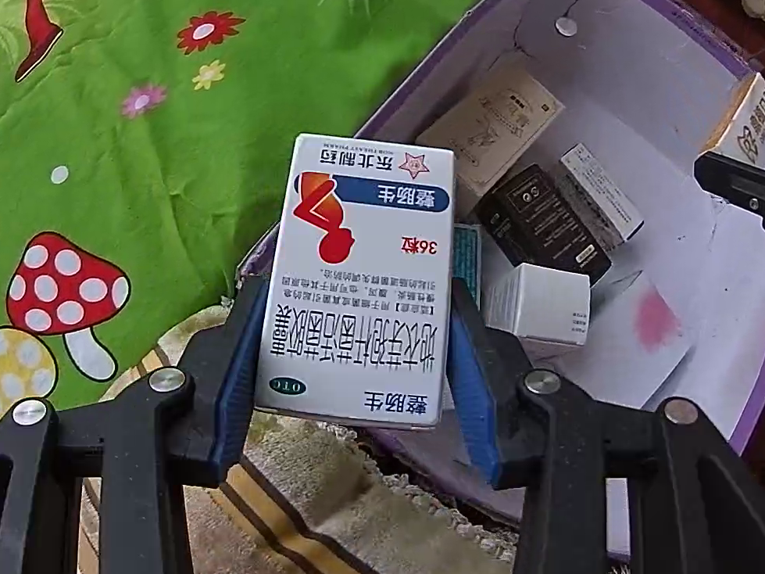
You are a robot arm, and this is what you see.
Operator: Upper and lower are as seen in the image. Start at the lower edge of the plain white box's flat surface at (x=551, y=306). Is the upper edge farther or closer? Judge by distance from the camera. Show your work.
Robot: Normal (right, down, forward): (0.09, -0.24, -0.97)
Result: farther
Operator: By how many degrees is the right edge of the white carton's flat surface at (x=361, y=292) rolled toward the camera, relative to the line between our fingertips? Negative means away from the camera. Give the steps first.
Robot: Normal (right, down, forward): (0.10, -0.16, -0.98)
Line between the fingertips: (1.00, -0.01, 0.08)
Result: -2
